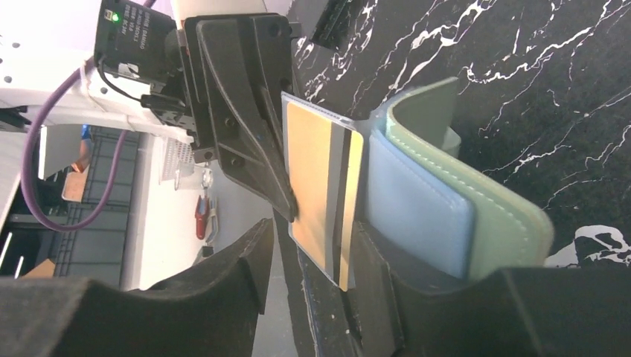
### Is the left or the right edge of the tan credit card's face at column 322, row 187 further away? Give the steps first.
Normal (right, down, forward): x=-0.81, y=0.28, z=-0.52
Result: left

